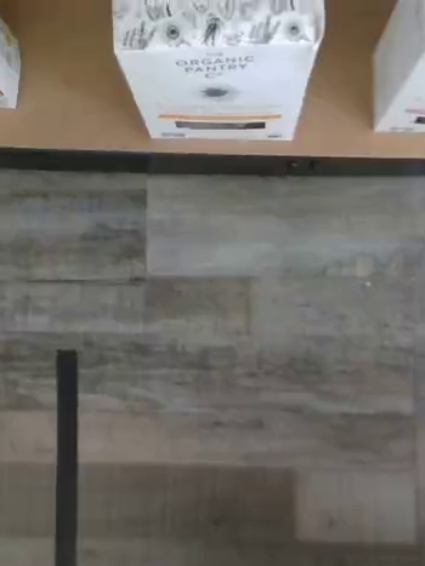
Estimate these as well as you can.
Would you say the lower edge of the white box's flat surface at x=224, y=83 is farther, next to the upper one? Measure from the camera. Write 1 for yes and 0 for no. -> 1
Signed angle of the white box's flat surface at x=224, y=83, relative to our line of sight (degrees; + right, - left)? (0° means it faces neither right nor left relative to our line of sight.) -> 3
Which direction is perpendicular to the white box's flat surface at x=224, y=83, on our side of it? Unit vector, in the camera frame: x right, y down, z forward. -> (0.01, 0.99, -0.11)
